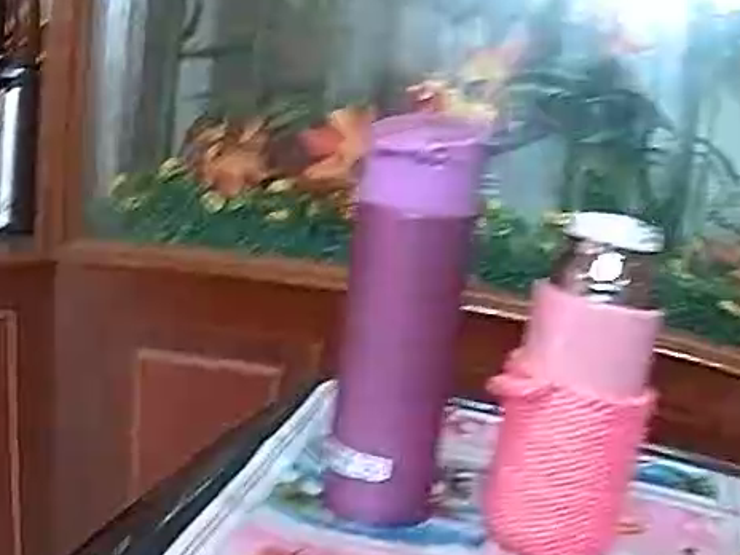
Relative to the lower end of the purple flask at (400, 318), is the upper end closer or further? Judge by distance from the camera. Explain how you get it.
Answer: Ends: upper (426, 114); lower (371, 525)
Axis, lower to upper (right, down, forward): [0.12, -0.98, -0.16]
Result: closer
